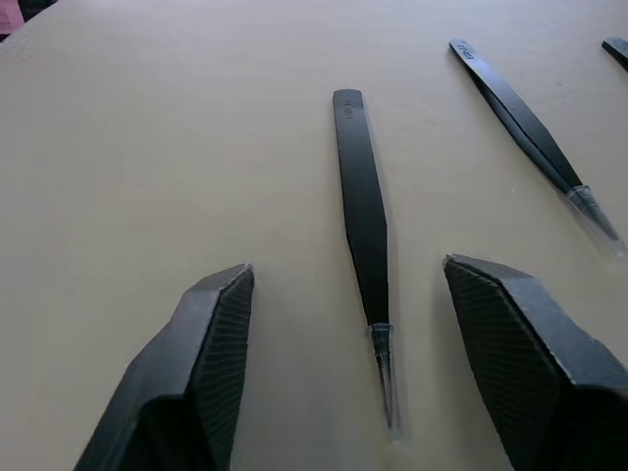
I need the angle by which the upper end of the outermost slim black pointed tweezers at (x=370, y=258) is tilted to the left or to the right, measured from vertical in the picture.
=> To the left by 8 degrees
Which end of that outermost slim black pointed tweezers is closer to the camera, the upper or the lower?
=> The lower end
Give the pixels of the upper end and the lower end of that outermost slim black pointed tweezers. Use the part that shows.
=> (x=346, y=89) and (x=394, y=438)
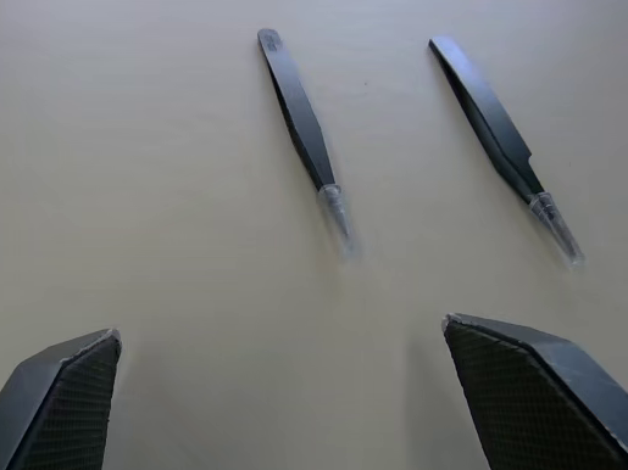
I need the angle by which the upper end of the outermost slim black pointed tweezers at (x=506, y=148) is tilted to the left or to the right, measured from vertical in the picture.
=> To the left by 31 degrees
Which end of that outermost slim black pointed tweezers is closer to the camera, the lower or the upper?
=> The lower end
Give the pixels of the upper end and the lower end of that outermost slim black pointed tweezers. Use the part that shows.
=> (x=437, y=34) and (x=576, y=264)
